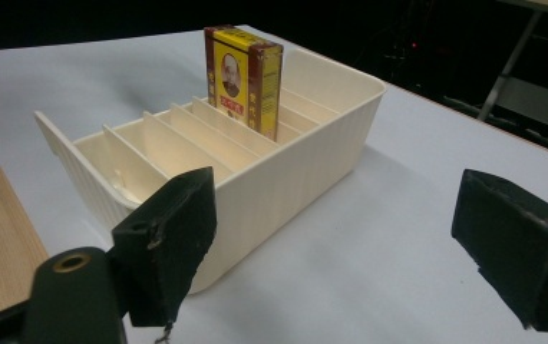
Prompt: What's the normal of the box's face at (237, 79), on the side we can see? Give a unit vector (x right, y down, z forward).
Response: [-0.66, 0.41, -0.63]

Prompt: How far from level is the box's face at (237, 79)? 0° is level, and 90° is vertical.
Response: 88°

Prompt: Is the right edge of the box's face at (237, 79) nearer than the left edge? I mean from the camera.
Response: Yes

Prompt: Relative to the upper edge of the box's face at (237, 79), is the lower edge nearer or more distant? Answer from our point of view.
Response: More distant

